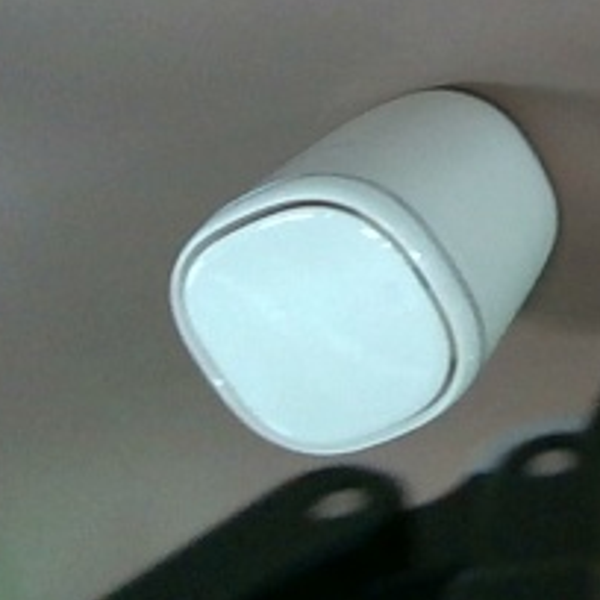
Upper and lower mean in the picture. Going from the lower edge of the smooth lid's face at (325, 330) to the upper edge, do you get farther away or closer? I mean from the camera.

closer

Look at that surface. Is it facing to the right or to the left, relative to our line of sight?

to the left

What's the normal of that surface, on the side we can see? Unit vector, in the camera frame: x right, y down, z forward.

(-0.45, 0.53, -0.71)

